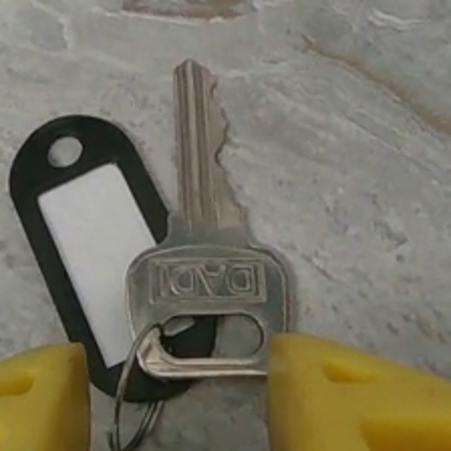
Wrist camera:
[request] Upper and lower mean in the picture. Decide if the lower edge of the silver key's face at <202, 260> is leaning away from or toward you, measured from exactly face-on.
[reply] Toward me.
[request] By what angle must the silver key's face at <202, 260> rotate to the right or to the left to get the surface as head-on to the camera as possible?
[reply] Turn it 5° to the right.
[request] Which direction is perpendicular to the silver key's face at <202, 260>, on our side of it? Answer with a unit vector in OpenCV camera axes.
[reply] x=-0.05, y=-0.31, z=-0.95
